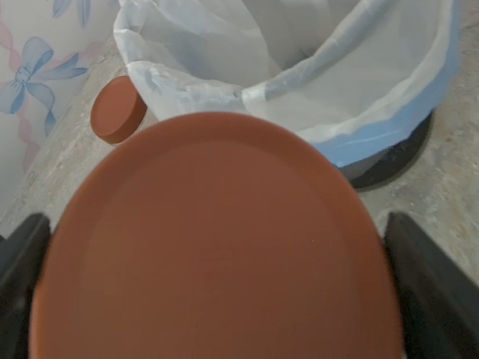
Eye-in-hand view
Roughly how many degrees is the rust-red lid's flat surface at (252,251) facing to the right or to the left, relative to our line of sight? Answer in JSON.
{"direction": "right", "degrees": 6}
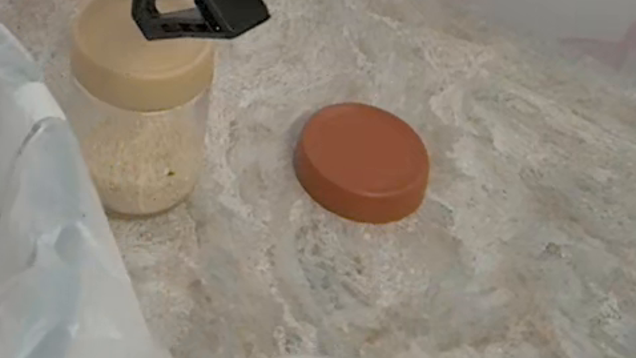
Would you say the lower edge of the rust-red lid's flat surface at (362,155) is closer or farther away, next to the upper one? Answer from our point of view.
closer
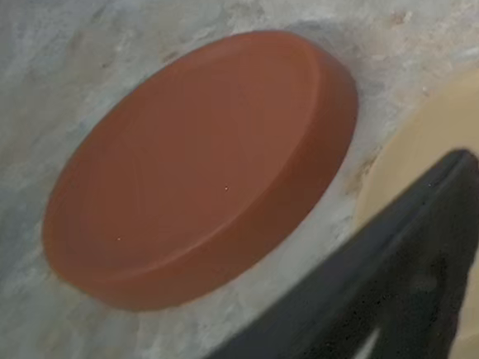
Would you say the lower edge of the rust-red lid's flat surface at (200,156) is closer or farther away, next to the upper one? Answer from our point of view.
closer
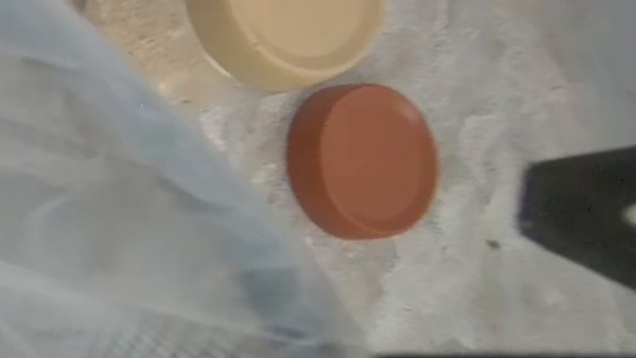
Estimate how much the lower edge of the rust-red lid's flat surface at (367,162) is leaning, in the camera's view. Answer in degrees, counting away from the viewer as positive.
-5
